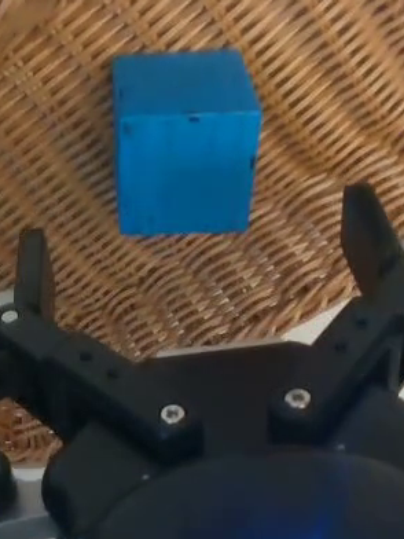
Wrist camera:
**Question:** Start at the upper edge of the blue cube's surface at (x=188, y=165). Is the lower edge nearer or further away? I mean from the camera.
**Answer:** further away

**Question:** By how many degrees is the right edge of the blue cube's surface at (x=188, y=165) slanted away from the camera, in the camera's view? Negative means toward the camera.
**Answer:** 6

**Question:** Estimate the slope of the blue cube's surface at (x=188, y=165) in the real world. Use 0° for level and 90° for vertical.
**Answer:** 6°

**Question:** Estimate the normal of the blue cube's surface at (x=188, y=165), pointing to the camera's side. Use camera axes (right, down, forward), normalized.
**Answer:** [0.10, 0.68, -0.73]

